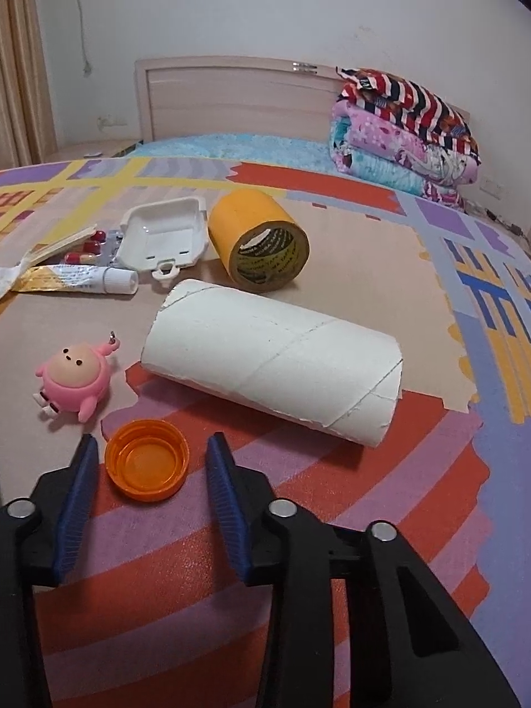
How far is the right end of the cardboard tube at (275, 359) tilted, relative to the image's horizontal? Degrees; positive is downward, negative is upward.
19
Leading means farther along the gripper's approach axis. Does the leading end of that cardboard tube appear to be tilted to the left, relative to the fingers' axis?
Yes
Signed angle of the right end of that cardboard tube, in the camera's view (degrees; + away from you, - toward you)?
-7
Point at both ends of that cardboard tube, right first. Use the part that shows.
(397, 403) and (150, 320)
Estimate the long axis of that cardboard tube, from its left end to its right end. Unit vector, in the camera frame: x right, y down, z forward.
(0.94, 0.30, -0.13)
